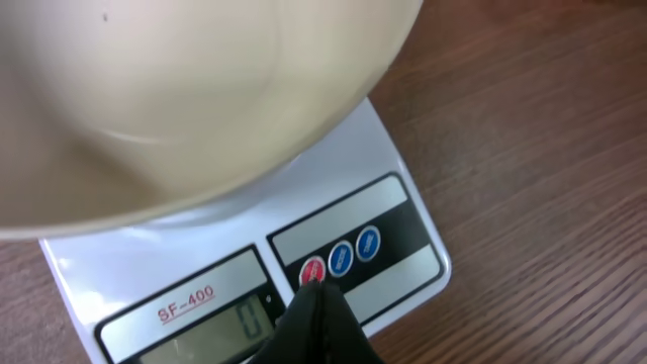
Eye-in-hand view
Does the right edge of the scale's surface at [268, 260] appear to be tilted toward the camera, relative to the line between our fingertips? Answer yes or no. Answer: no
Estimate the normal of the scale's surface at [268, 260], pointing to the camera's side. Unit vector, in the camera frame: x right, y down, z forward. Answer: (0.21, -0.12, -0.97)
